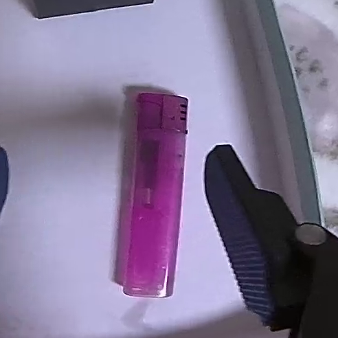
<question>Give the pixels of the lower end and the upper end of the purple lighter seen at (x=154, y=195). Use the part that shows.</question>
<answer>(x=138, y=296) and (x=168, y=93)</answer>
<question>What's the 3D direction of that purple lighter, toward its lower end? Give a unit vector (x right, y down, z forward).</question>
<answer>[-0.12, 0.99, 0.00]</answer>
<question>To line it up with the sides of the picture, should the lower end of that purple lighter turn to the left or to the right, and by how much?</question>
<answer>turn it to the right by 8 degrees</answer>
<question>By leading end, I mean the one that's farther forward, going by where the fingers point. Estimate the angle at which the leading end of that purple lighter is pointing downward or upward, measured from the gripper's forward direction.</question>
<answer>upward by 59 degrees</answer>
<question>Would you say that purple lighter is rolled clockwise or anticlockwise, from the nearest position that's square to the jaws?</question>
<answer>clockwise</answer>
